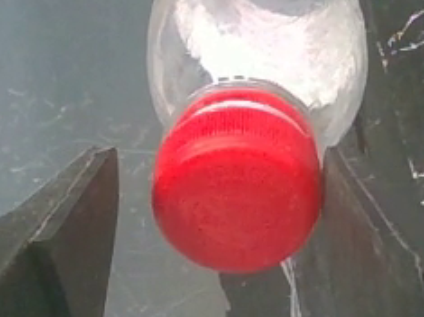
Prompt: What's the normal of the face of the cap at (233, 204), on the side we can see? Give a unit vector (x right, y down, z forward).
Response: [-0.01, 0.52, -0.85]

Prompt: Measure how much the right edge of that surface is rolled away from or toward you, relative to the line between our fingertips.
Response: 0 deg

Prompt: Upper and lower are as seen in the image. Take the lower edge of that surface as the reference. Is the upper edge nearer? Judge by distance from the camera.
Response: yes

